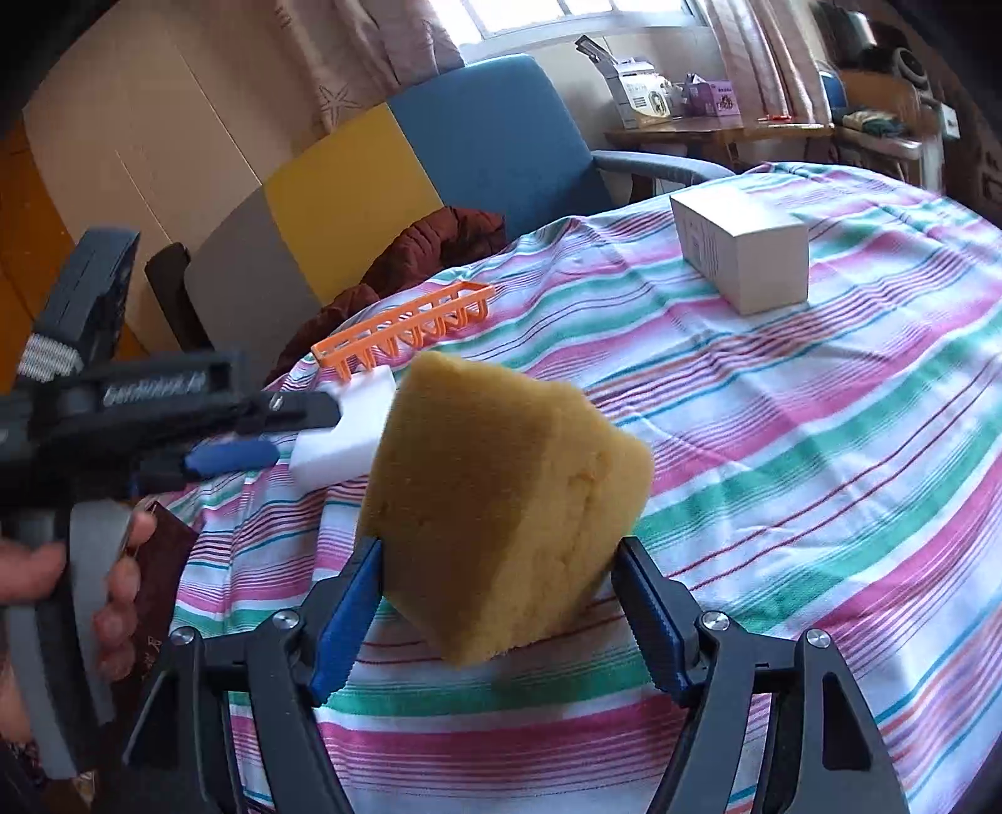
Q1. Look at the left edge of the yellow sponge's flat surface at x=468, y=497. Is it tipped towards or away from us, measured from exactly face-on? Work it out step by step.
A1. Normal (right, down, forward): (-0.52, -0.14, -0.84)
Result: Away.

